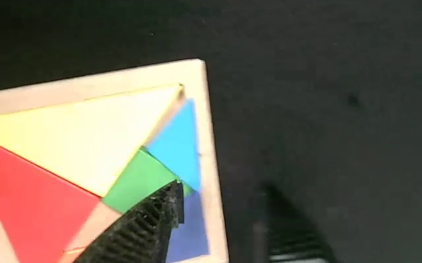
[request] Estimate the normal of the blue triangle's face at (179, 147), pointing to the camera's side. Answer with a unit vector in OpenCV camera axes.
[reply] (0.26, 0.24, -0.94)
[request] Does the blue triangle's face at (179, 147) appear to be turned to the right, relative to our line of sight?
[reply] yes
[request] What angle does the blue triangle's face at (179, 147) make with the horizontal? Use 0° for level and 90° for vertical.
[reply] 2°
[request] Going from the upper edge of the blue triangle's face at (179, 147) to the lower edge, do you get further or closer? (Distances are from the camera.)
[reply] further
